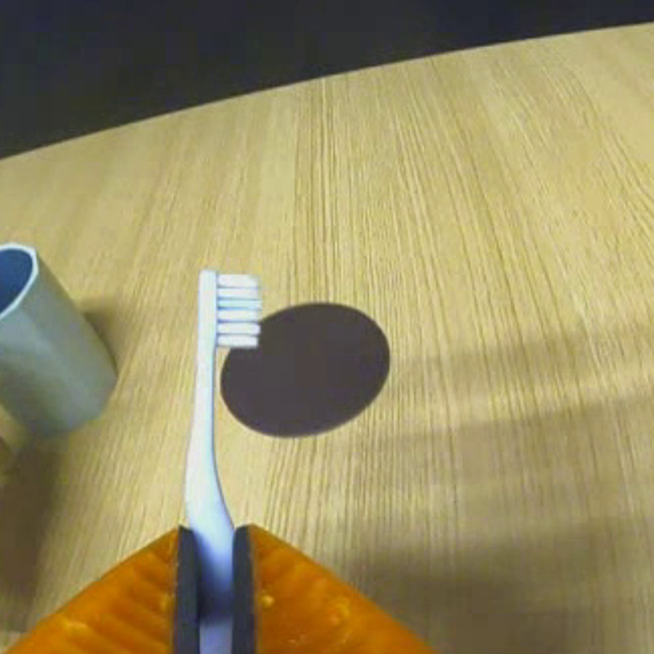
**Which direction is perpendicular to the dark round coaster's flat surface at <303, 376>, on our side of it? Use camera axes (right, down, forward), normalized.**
x=-0.21, y=-0.62, z=-0.75

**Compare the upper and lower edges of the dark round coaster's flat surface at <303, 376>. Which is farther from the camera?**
Upper.

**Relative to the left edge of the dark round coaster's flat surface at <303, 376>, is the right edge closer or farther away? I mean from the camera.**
Closer.

